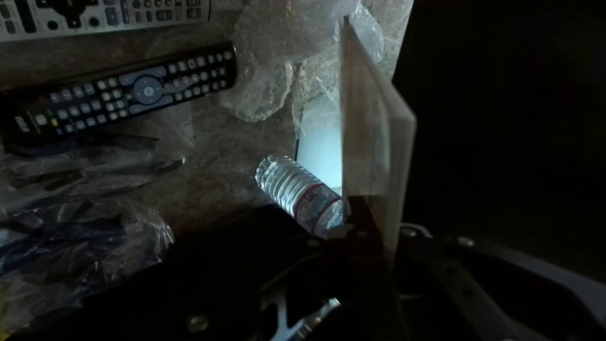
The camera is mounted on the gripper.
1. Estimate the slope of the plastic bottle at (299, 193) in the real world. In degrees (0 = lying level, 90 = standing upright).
85°
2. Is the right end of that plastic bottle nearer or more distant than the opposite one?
Nearer
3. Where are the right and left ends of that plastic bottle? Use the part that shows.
(338, 226) and (261, 161)
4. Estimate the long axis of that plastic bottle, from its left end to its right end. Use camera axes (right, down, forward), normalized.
[0.60, 0.46, -0.65]
